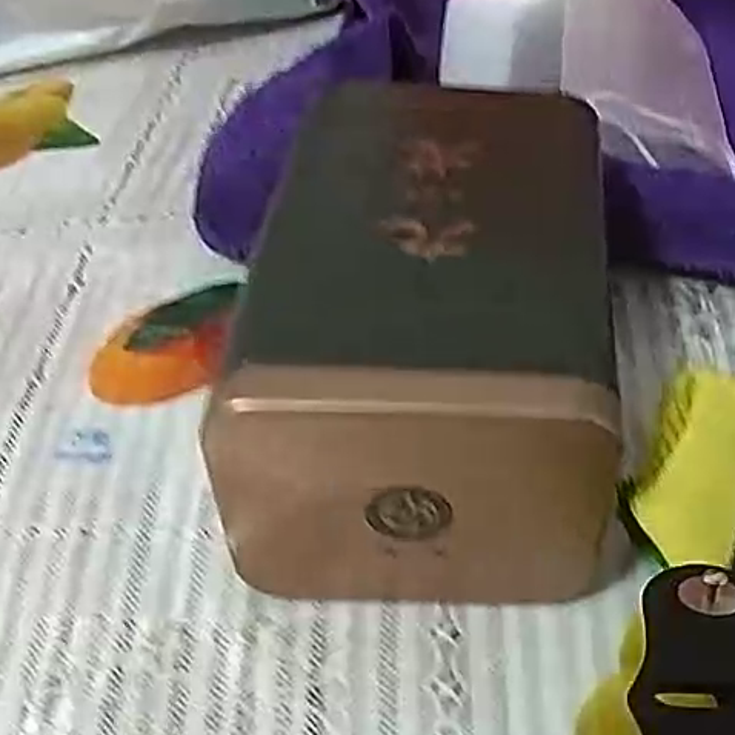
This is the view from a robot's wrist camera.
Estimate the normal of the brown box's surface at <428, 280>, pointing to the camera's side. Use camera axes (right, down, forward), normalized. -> x=-0.05, y=-0.70, z=-0.71
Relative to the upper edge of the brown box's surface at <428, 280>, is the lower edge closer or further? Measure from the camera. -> closer
